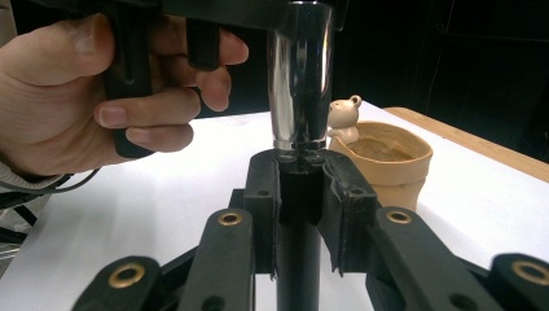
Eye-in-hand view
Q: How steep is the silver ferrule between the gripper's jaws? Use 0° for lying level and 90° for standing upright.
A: 72 deg
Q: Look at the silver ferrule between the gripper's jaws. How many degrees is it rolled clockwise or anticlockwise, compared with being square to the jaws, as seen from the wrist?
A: 1 deg clockwise
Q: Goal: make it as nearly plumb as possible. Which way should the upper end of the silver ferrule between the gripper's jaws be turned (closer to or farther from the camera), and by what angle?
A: turn it 18 deg closer to the camera
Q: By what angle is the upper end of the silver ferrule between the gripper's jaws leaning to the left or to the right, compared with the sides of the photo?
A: 2 deg right
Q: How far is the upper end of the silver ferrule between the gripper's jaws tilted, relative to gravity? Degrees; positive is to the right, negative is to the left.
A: -1
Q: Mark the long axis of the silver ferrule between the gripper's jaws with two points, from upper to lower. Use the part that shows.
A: (x=304, y=2) and (x=298, y=164)
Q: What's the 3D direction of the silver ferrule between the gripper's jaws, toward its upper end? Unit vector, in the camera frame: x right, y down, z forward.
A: x=0.02, y=-0.99, z=-0.16
